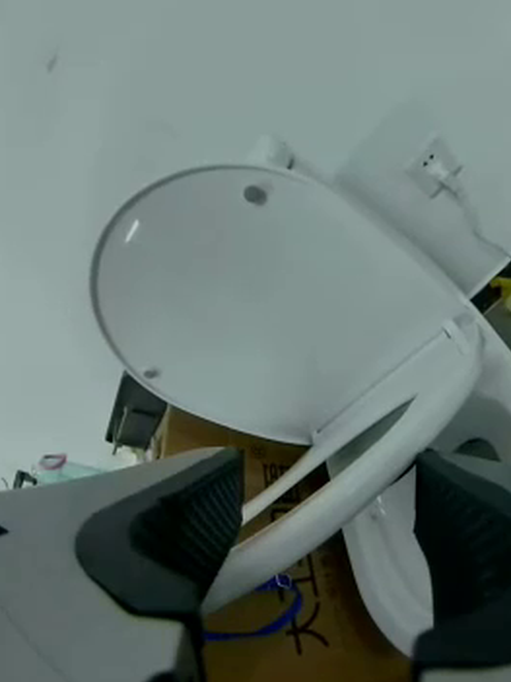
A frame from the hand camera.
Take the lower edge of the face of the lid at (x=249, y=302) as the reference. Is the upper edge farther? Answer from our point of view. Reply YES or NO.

NO

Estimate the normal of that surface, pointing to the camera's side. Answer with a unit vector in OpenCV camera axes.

(-0.06, 0.69, -0.72)

